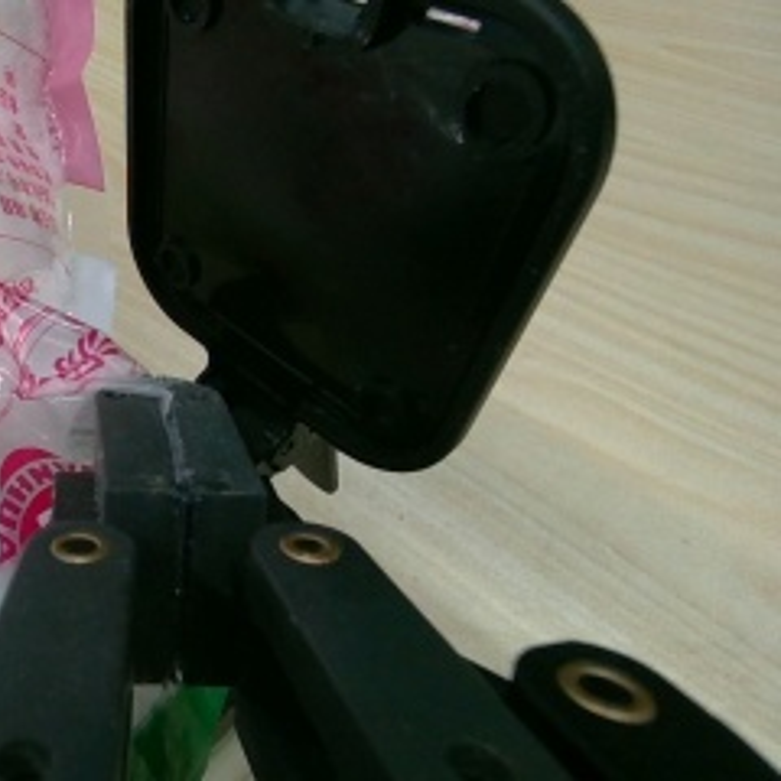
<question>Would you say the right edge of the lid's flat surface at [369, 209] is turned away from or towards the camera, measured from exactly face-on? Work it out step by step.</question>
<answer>Normal (right, down, forward): (-0.59, 0.47, -0.65)
Result: Towards the camera</answer>
